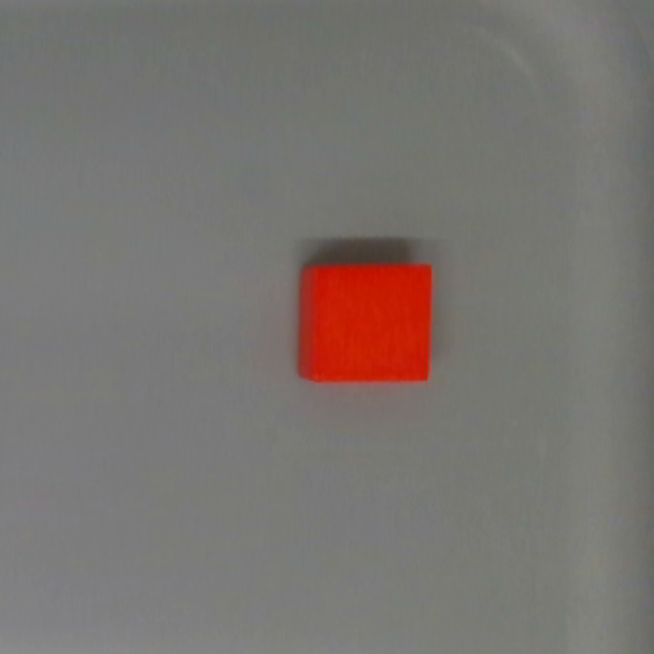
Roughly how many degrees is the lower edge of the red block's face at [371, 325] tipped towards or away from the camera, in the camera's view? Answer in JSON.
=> {"direction": "towards", "degrees": 4}
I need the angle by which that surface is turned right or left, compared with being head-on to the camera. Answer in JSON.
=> {"direction": "right", "degrees": 18}
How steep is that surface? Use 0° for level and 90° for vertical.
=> 3 degrees
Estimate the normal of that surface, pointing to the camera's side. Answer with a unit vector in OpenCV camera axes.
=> [0.28, -0.06, -0.96]
